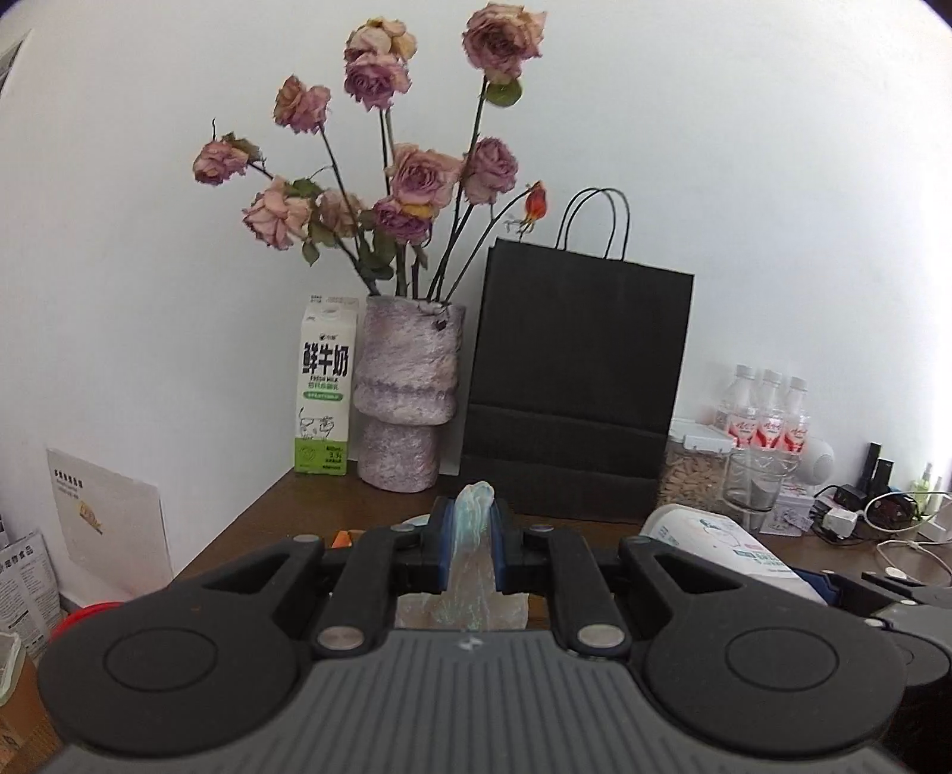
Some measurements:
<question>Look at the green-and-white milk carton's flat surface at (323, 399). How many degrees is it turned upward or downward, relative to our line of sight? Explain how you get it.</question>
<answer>Normal (right, down, forward): x=0.22, y=0.17, z=-0.96
Result: downward by 12 degrees</answer>
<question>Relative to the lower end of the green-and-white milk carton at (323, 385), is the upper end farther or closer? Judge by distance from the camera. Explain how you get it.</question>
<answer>Ends: upper (331, 296); lower (319, 474)
Axis, lower to upper (right, down, forward): x=0.12, y=-0.98, z=-0.14
Result: closer</answer>
